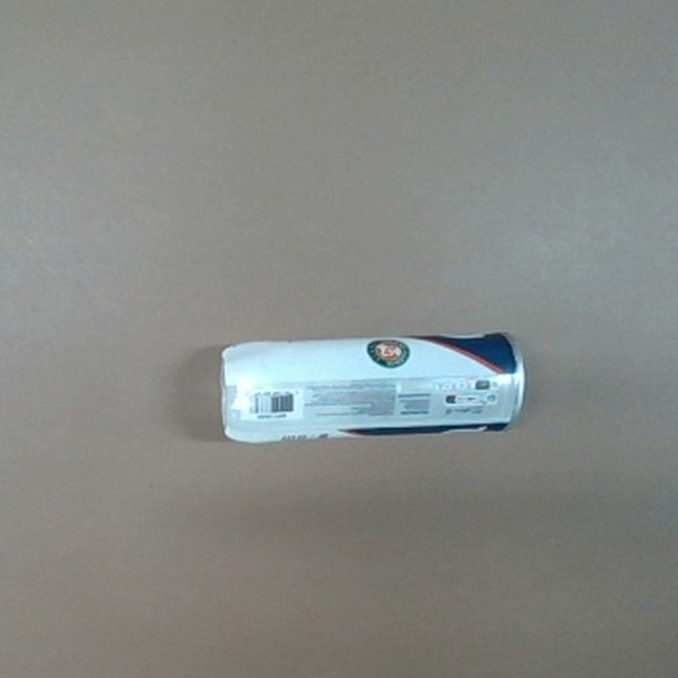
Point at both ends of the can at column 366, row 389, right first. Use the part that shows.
column 523, row 381 and column 222, row 396
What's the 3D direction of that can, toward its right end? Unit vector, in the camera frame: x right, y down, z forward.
[0.98, -0.04, 0.20]
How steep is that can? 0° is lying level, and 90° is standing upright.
1 deg
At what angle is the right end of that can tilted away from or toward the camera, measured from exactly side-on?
away by 14 deg
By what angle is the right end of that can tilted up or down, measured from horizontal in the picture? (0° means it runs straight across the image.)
up by 3 deg
